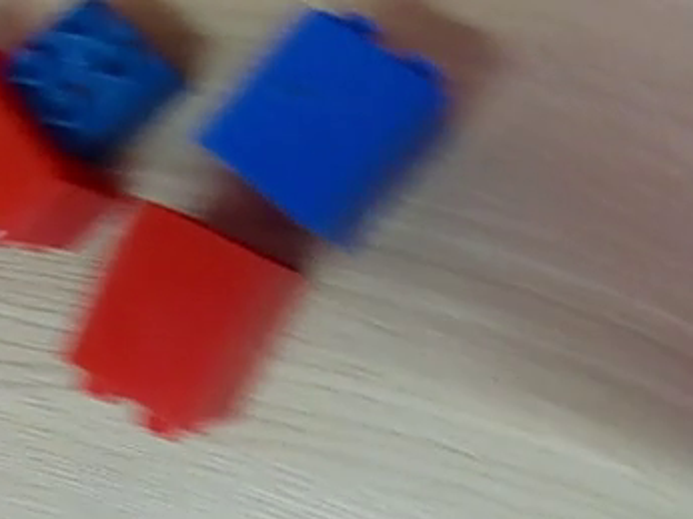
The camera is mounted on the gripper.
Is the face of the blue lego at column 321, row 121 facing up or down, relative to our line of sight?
up

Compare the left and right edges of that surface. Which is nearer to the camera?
the right edge

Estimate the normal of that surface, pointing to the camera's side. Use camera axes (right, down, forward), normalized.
x=-0.20, y=-0.12, z=-0.97

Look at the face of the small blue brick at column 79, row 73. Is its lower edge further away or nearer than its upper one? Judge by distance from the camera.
nearer

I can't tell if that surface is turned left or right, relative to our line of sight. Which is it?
left

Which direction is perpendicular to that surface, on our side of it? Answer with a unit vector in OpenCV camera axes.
x=-0.17, y=-0.10, z=-0.98

